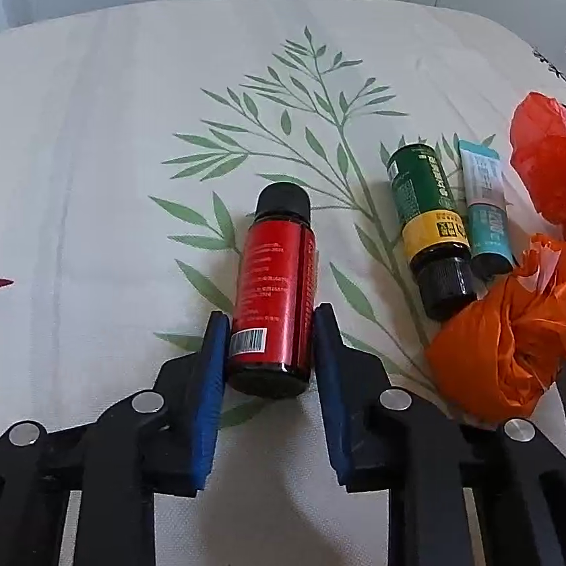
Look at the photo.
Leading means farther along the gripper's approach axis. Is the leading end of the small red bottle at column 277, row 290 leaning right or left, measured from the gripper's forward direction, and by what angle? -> right by 7 degrees
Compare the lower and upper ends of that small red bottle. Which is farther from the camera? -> upper
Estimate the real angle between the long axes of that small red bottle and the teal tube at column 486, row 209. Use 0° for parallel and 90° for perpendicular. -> 16 degrees
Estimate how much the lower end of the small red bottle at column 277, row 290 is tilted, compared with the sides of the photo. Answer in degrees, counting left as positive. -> 6
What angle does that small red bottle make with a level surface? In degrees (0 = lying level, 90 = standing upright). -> 2 degrees
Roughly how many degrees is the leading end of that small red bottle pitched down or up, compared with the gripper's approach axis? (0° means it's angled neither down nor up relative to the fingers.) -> up by 32 degrees
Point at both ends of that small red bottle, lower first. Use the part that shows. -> column 265, row 398 and column 288, row 182
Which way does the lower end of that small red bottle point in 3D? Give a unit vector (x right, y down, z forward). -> (-0.08, 0.83, -0.56)
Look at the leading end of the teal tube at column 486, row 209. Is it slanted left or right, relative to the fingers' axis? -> right
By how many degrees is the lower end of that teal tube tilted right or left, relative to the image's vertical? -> right by 7 degrees
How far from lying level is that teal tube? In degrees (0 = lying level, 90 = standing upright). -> 9 degrees
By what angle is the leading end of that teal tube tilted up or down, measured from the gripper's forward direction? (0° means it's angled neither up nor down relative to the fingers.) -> up by 25 degrees
